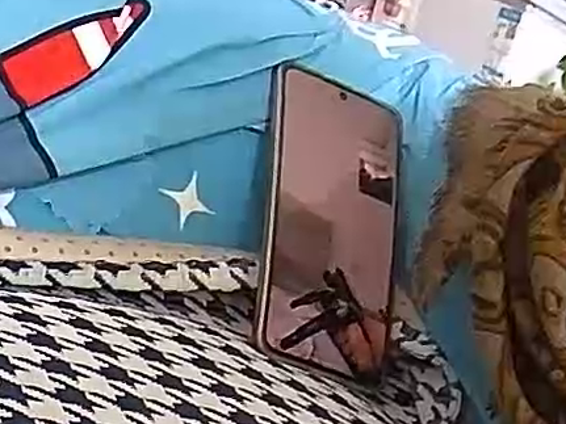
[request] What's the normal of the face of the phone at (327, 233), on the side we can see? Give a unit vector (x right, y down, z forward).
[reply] [0.50, -0.21, -0.84]
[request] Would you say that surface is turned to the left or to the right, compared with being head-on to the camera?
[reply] Right
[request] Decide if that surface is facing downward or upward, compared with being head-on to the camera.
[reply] Up
